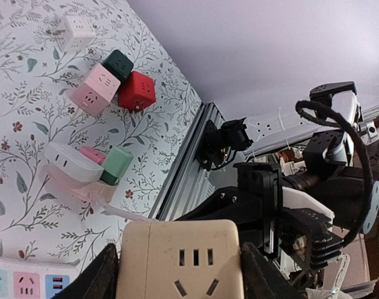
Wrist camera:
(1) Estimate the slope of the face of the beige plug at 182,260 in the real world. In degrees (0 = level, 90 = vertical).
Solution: 50°.
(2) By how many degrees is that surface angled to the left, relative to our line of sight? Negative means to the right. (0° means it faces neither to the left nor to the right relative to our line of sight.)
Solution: -1
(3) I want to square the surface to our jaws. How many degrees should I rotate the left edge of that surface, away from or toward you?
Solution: 0°.
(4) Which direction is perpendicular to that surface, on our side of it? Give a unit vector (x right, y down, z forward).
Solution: x=0.04, y=-0.59, z=-0.81
